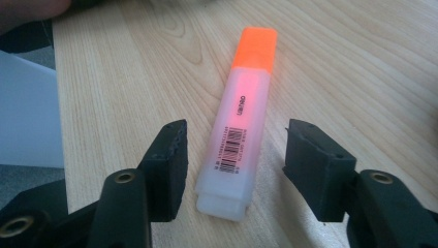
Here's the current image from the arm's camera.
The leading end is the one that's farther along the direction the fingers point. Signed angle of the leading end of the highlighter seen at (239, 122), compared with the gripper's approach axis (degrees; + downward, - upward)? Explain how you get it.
Ends: upper (261, 27); lower (218, 216)
Axis, lower to upper (right, down, forward): x=0.23, y=-0.85, z=0.48
Fingers: x=-0.01, y=-0.31, z=0.95
Result: -43
